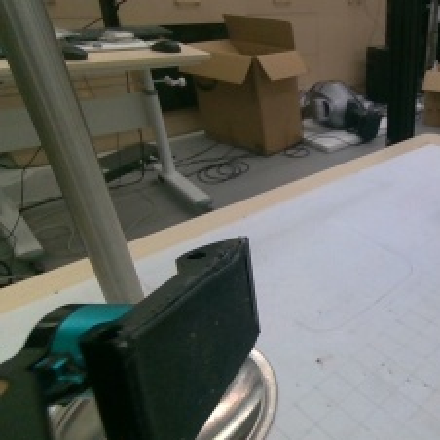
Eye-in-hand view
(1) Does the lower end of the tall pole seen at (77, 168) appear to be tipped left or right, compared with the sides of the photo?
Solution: right
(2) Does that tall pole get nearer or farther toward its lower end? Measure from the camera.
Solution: farther
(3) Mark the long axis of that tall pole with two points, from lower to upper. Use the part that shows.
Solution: (126, 304) and (13, 1)
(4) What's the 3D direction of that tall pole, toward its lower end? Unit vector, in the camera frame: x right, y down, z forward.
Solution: (0.15, 0.87, 0.47)
